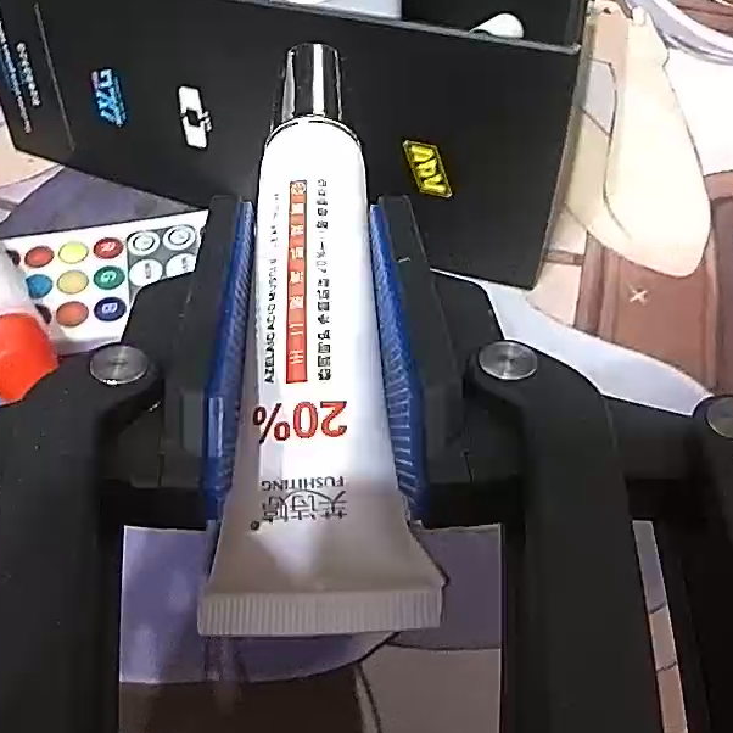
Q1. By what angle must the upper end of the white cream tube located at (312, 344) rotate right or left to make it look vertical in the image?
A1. 0 degrees

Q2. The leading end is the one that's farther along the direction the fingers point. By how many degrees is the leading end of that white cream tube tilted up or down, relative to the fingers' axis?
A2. up by 25 degrees

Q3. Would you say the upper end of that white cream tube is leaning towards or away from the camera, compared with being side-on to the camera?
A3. away from the camera

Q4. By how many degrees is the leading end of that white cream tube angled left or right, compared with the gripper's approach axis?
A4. 0 degrees

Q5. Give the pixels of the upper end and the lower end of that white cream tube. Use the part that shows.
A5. (311, 45) and (314, 637)

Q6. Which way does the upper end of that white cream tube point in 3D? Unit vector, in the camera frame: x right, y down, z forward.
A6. (-0.05, -0.90, 0.43)

